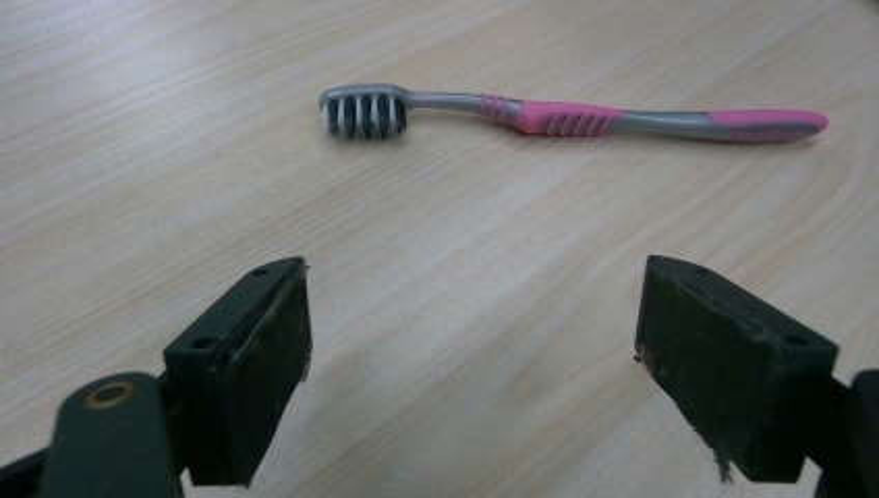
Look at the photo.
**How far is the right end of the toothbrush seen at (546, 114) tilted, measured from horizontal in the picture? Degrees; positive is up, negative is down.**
-4

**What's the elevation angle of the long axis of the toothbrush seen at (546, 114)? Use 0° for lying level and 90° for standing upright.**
0°.

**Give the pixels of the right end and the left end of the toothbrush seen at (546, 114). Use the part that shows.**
(823, 134) and (320, 99)

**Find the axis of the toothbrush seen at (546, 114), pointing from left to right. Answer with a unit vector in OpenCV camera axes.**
[1.00, 0.06, 0.03]

